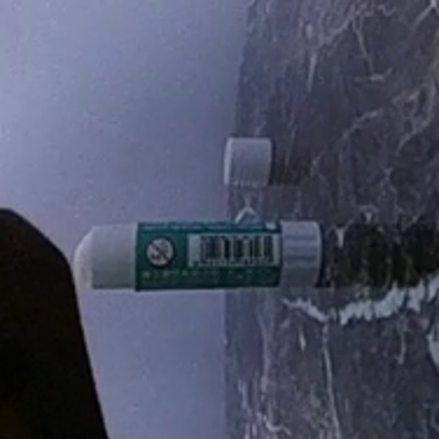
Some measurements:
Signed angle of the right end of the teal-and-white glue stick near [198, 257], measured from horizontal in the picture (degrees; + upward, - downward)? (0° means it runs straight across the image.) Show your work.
Ends: right [323, 252]; left [73, 264]
Result: 3
